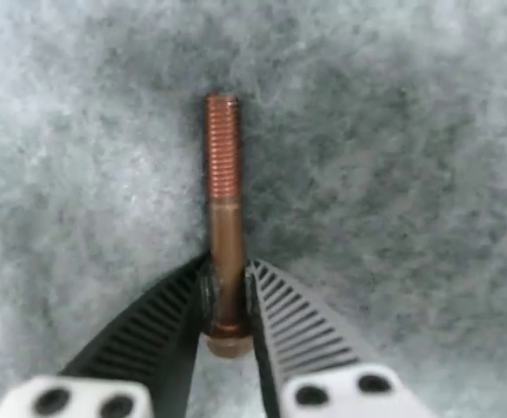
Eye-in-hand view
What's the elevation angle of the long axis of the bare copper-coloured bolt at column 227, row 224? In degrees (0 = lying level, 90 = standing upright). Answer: 2 degrees
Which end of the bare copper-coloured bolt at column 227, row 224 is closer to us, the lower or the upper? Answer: The upper end
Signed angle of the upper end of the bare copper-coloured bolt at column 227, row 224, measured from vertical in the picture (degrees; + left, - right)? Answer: 2
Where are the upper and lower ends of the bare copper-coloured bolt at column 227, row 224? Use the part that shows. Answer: column 222, row 94 and column 232, row 357
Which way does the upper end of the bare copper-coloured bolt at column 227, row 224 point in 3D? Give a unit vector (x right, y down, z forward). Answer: [-0.02, -0.95, -0.32]
